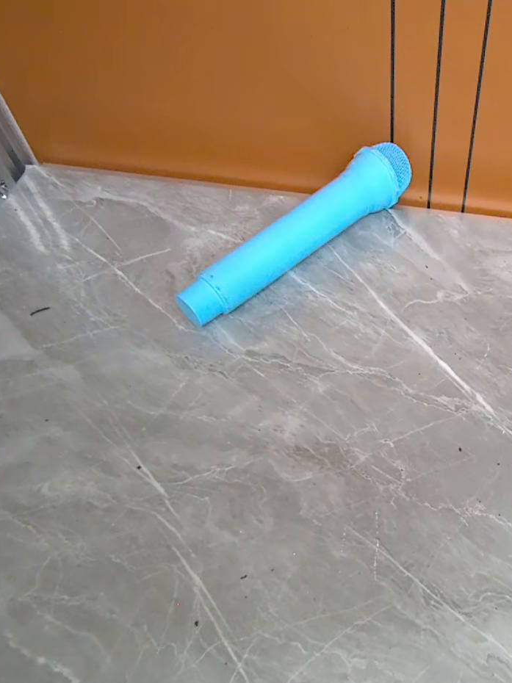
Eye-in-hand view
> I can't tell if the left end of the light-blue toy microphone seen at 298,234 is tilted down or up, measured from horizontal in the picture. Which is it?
Down.
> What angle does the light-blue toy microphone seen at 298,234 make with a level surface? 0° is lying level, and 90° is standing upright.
4 deg.
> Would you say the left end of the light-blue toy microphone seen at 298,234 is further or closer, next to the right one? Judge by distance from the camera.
Closer.
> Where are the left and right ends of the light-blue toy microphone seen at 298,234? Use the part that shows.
185,314 and 406,157
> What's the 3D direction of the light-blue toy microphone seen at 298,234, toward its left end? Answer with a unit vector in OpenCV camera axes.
x=-0.74, y=0.61, z=-0.28
